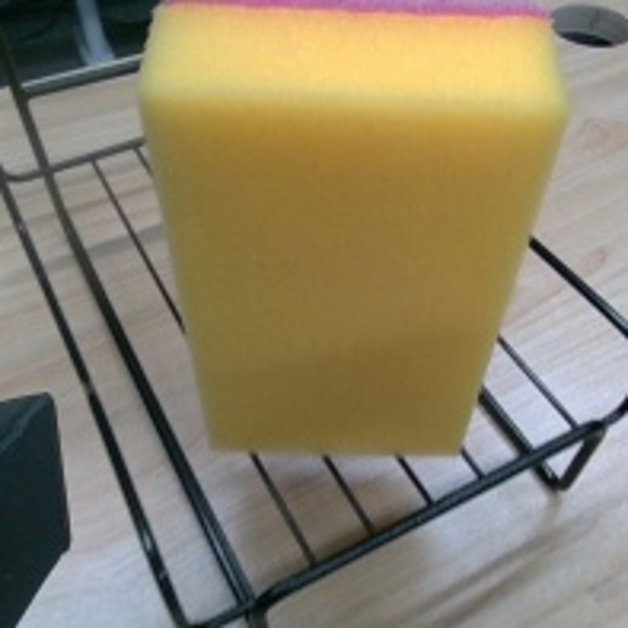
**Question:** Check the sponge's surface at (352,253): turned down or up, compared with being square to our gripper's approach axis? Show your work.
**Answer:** Normal (right, down, forward): [-0.01, 0.73, -0.68]
Fingers: [0.00, -0.21, 0.98]
Result: down

